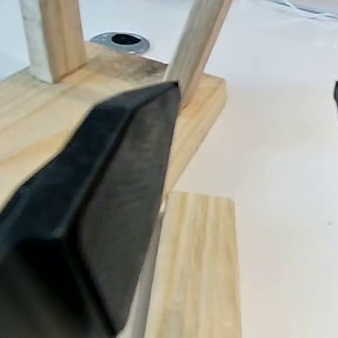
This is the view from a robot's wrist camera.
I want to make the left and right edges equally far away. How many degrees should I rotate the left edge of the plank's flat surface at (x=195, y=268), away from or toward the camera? turn it 3° away from the camera
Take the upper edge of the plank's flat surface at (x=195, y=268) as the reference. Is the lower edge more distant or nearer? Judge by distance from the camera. nearer
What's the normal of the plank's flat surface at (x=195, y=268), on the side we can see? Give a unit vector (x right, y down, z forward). x=0.01, y=-0.73, z=-0.69
